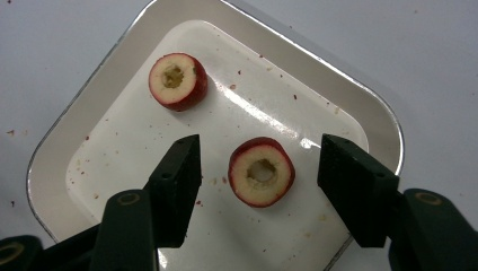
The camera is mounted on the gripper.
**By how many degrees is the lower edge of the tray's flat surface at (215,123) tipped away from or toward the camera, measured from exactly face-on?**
12° toward.

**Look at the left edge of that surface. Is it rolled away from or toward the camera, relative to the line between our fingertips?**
Away.

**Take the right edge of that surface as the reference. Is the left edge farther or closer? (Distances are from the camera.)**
Farther.

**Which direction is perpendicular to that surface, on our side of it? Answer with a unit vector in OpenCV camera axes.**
x=-0.19, y=-0.15, z=-0.97

